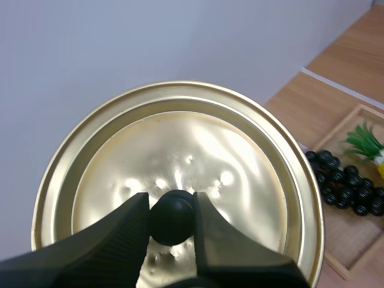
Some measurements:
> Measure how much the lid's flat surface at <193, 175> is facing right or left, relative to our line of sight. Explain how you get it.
Normal (right, down, forward): (-0.08, -0.15, -0.98)
Result: Left by 4 degrees.
